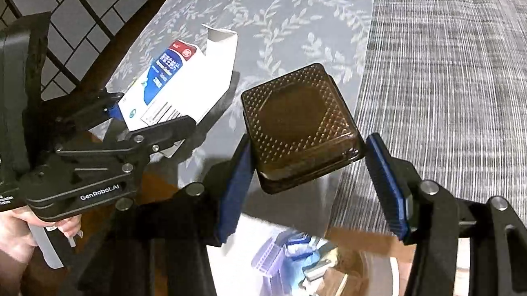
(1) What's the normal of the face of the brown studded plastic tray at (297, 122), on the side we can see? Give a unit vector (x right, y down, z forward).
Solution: (-0.23, -0.38, -0.89)
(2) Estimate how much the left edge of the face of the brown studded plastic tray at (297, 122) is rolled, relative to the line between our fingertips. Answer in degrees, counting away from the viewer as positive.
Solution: 4
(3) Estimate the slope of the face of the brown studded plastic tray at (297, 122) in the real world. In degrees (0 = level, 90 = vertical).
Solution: 10 degrees.
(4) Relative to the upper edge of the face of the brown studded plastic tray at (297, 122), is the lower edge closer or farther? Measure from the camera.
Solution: Closer.
